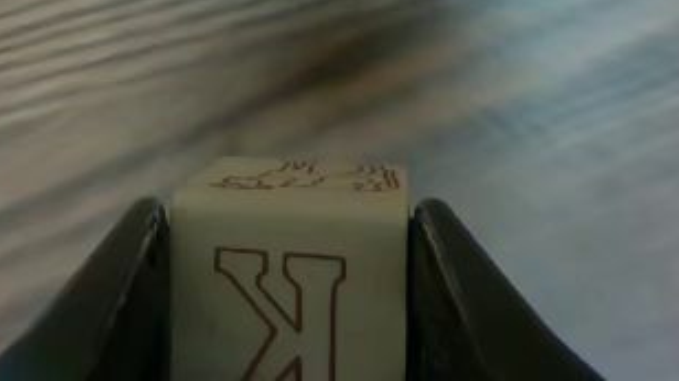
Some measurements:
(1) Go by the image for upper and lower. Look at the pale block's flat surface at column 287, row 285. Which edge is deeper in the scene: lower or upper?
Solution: lower
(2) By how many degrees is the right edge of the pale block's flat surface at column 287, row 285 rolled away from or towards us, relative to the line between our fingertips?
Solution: towards by 5 deg
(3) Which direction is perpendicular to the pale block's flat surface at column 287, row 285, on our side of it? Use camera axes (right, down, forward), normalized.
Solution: [-0.03, 0.20, -0.98]
